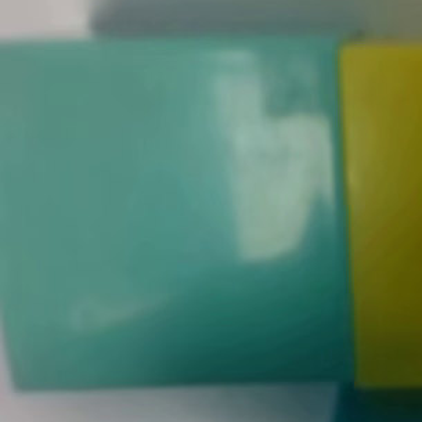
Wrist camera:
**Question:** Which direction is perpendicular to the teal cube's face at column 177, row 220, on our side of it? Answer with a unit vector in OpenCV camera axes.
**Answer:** (-0.21, 0.22, -0.95)

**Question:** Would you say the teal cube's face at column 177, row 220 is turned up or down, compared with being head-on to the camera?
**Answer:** Down

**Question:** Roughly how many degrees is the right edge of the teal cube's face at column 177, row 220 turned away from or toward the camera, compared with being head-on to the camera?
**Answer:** Toward the camera by 14°

